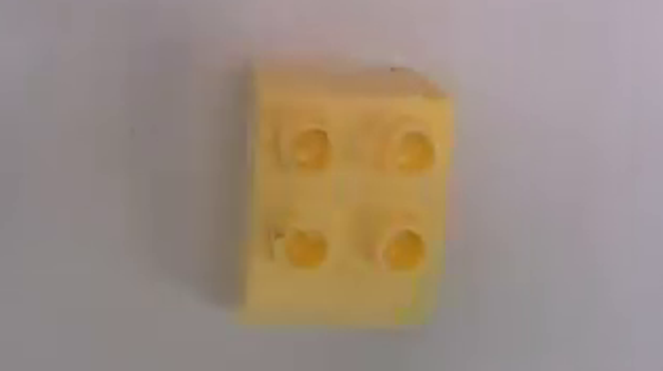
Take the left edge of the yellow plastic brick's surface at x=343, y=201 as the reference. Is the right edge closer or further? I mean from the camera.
further
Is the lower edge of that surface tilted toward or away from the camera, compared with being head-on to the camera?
away from the camera
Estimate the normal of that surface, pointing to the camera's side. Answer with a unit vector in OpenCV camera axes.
x=0.18, y=0.33, z=-0.93
